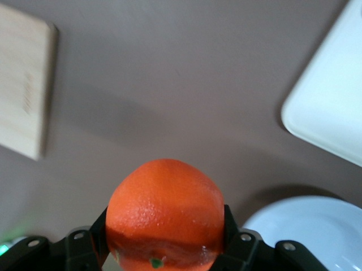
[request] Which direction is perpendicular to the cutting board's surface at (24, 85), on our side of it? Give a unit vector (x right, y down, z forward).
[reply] x=-0.20, y=0.31, z=-0.93
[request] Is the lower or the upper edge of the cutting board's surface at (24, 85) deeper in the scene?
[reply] lower
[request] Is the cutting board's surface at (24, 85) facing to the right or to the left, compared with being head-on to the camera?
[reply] left
